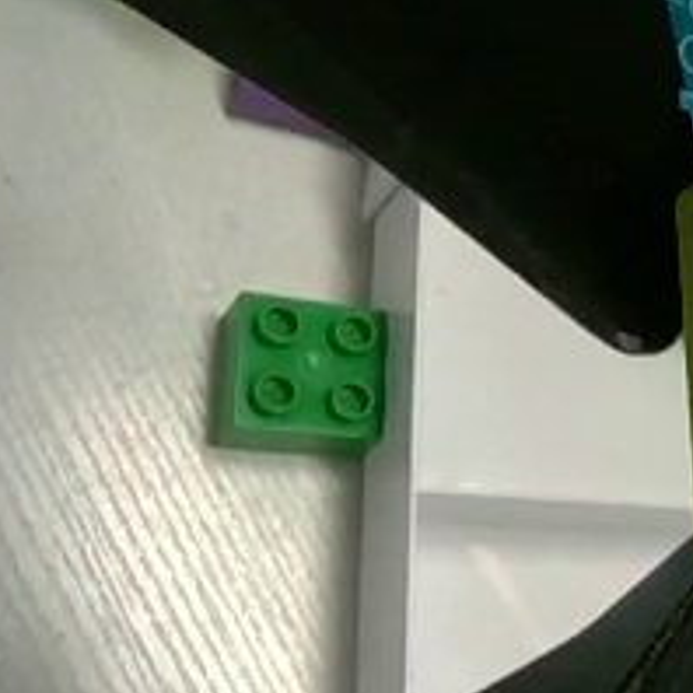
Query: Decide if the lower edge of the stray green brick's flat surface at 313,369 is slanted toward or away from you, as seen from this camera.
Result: Toward
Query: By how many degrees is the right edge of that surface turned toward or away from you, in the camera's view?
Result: 14 degrees away
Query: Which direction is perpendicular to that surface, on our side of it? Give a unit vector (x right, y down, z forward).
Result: [0.26, -0.27, -0.93]
